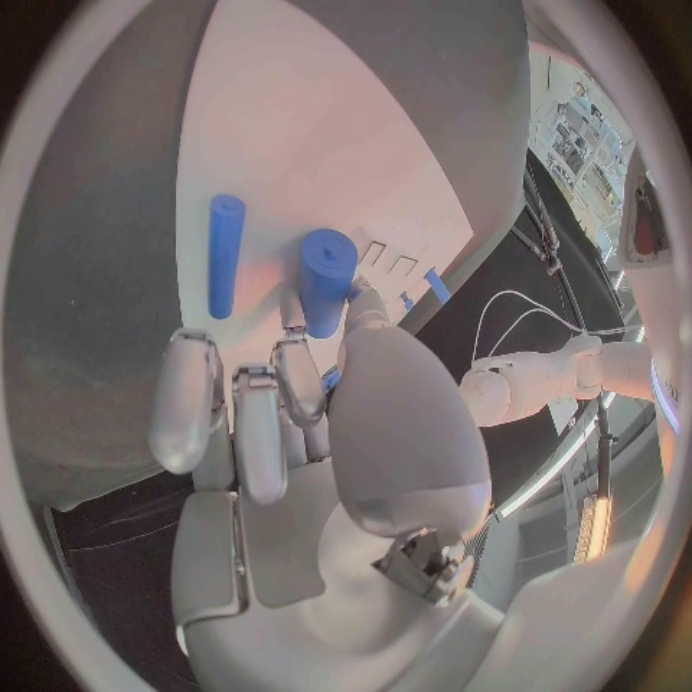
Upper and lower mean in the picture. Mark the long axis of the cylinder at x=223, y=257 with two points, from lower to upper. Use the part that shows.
x=220, y=319 and x=230, y=195

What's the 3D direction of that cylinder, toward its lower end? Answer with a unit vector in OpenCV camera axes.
x=-0.47, y=0.58, z=0.67

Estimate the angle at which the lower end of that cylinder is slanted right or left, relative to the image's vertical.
left by 4 degrees

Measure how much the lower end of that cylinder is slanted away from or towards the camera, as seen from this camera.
away by 38 degrees

